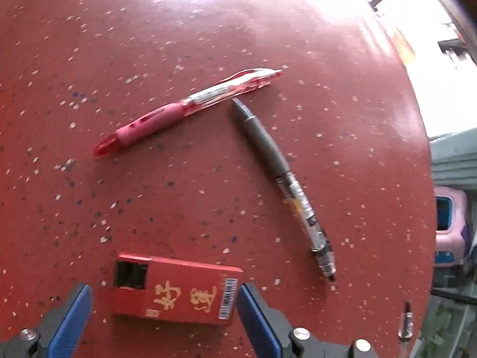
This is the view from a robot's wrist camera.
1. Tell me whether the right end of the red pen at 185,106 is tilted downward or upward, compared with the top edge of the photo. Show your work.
Ends: right 281,69; left 94,155
Result: Up
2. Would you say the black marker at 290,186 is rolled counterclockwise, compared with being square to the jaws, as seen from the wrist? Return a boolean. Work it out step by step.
Ends: upper 231,99; lower 334,281
Axis, lower to upper (right, down, forward): [-0.54, -0.84, 0.01]
Fingers: [-0.31, -0.08, 0.95]
Result: True
